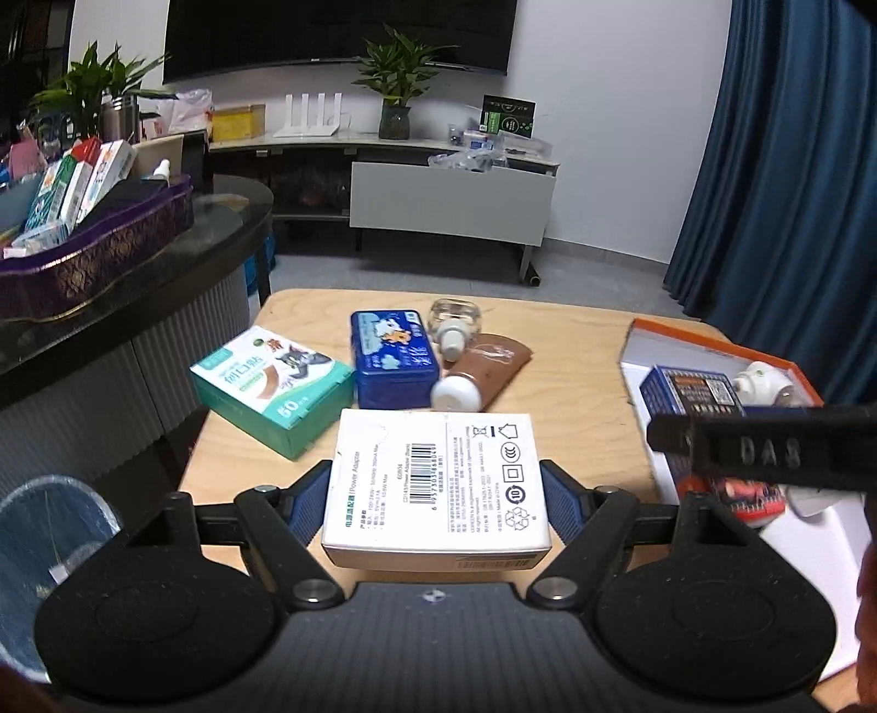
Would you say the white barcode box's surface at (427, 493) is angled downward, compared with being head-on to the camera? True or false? False
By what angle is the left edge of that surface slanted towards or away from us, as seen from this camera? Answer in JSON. {"direction": "towards", "degrees": 1}
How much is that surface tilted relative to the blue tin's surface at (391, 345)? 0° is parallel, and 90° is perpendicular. 10°
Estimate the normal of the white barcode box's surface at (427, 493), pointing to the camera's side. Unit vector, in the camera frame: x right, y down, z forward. [0.04, -0.73, -0.68]
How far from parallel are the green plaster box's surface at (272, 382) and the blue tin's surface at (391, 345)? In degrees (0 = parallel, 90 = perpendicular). 1°
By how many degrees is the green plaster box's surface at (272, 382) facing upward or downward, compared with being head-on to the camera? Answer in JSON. {"direction": "up", "degrees": 51}
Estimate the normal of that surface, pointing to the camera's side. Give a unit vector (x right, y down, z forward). [0.12, -0.81, -0.58]
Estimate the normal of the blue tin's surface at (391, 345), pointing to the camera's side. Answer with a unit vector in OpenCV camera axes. [0.11, -0.82, -0.56]
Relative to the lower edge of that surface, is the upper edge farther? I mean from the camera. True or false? True
